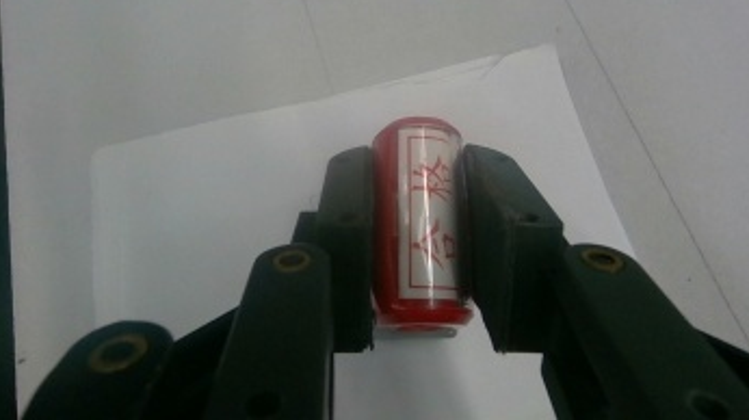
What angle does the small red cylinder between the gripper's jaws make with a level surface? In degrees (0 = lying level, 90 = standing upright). 3 degrees
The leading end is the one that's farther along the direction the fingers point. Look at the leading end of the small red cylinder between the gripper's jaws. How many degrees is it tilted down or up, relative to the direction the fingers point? 50 degrees up
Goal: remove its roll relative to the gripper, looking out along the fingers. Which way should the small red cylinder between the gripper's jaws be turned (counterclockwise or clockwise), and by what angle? 0 degrees
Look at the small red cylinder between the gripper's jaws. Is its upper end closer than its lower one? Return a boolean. false
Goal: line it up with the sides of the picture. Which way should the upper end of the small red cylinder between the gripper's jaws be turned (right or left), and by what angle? turn it 1 degree right
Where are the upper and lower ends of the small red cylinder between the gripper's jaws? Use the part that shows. (x=414, y=117) and (x=419, y=330)
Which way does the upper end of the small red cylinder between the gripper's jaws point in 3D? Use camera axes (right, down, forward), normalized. (0.01, -0.96, 0.29)
